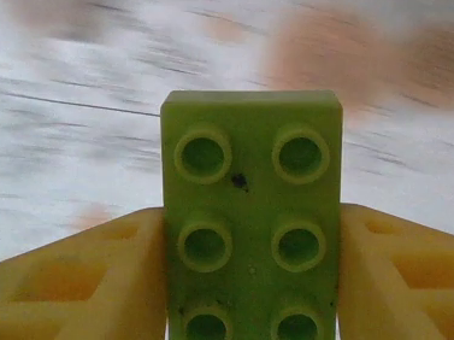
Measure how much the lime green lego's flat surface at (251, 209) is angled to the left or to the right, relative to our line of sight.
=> to the left by 2 degrees
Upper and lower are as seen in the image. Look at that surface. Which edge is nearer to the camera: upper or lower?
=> the upper edge
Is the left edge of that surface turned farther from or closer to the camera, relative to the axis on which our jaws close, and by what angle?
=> farther from the camera by 2 degrees
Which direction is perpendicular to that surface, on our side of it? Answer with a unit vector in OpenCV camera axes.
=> [-0.08, 0.31, -0.95]
